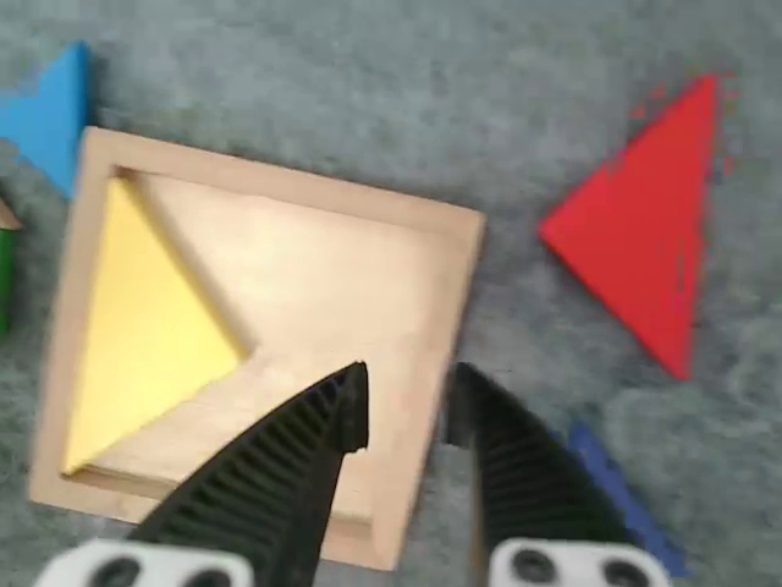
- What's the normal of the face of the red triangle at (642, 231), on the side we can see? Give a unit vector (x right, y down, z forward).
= (0.02, 0.12, -0.99)
